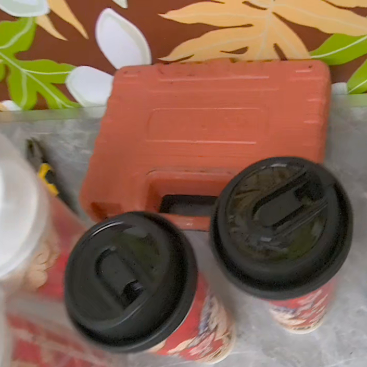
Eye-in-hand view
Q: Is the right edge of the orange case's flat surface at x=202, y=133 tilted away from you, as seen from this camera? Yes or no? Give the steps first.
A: Normal (right, down, forward): x=-0.35, y=-0.54, z=-0.76
Result: no
